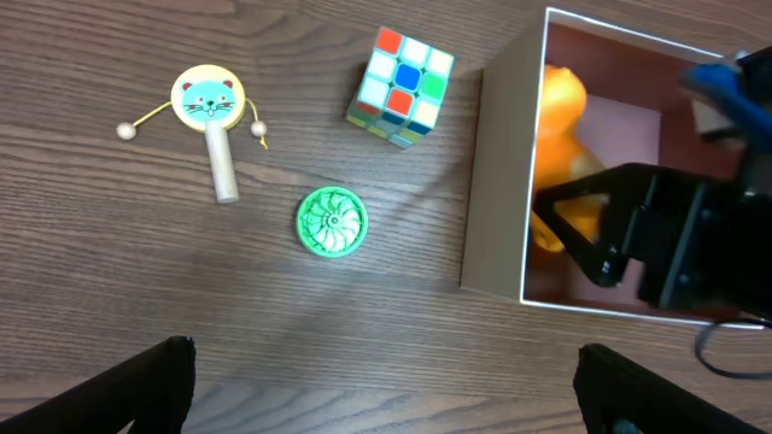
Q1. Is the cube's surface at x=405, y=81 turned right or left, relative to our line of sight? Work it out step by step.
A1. Normal (right, down, forward): x=0.21, y=-0.06, z=-0.98
Result: right

